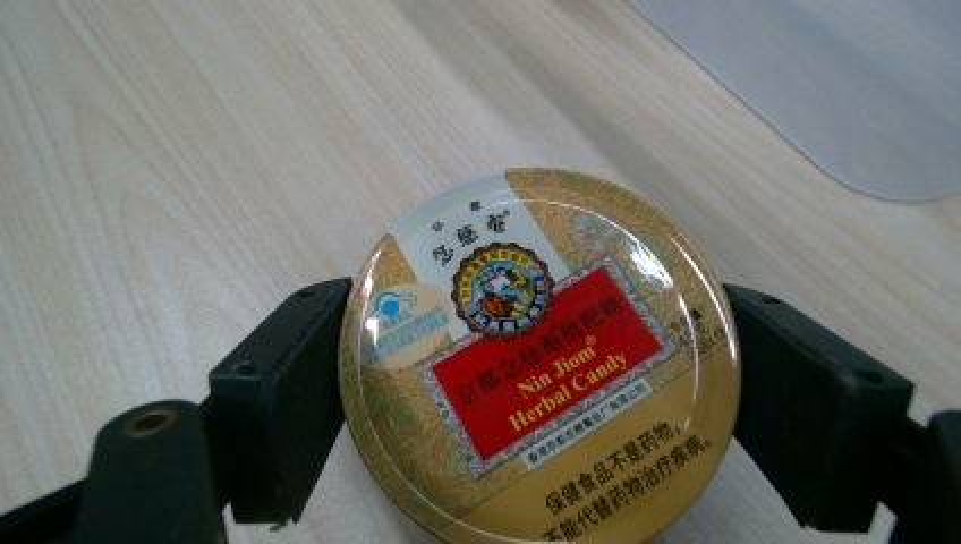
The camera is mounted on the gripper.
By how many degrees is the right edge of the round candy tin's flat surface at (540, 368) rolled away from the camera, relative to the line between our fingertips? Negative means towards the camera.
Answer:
-3
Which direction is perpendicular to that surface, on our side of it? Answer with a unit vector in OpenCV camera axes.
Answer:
(-0.04, -0.32, -0.95)
